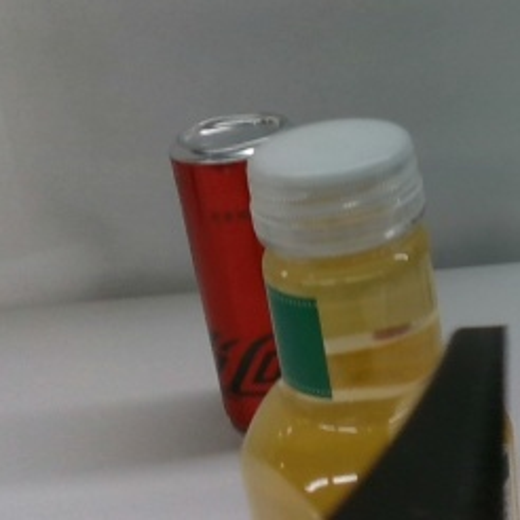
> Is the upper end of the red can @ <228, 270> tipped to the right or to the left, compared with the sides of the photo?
To the left.
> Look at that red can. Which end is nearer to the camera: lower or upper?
The upper end.
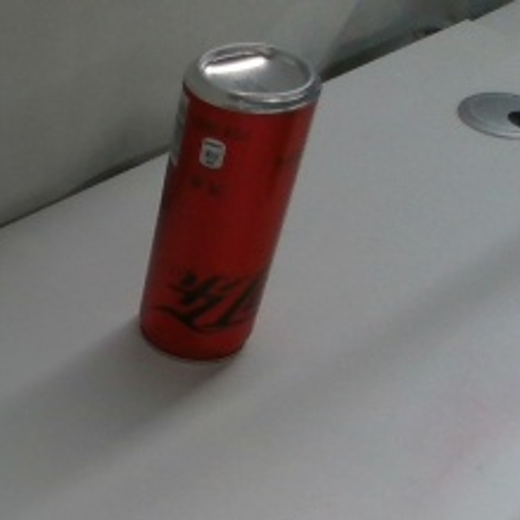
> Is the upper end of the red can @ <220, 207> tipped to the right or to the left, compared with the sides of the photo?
To the right.
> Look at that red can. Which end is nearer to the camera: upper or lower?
The upper end.
